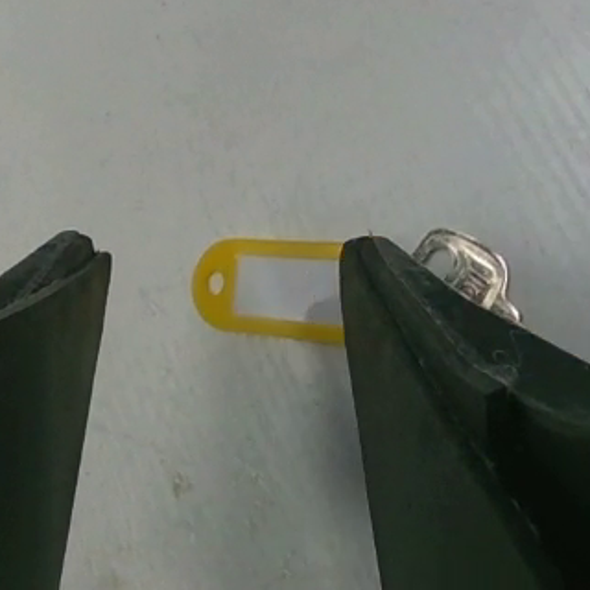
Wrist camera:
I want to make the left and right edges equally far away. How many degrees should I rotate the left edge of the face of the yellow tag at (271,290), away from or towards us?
Turn it towards us by 28 degrees.
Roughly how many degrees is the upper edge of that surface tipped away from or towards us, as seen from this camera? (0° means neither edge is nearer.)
Away from us by 2 degrees.
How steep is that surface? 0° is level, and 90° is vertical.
0 degrees.
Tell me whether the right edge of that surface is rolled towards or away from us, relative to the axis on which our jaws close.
Towards us.
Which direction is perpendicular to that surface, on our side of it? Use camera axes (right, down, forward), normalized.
[-0.44, -0.03, -0.90]
